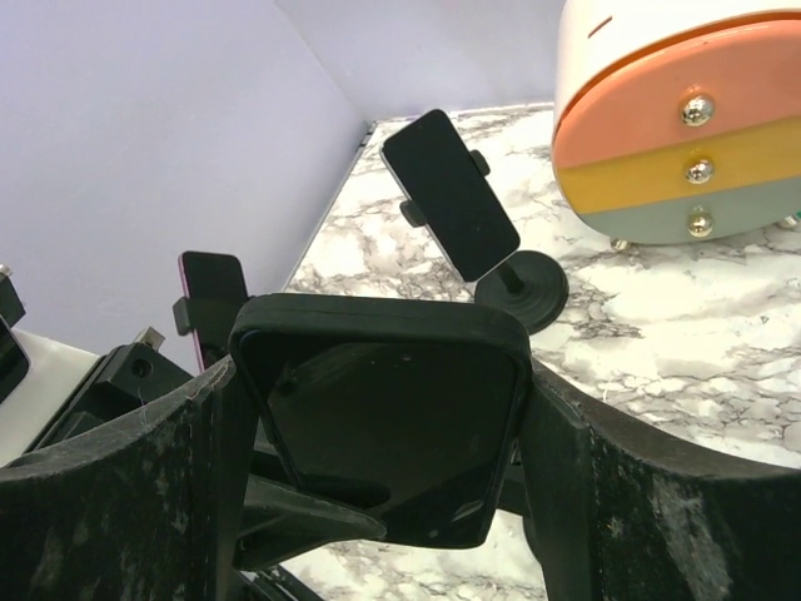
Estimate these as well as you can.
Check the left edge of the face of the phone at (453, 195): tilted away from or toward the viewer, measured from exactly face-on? toward
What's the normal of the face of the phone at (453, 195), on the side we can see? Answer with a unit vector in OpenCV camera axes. [0.30, 0.04, -0.95]
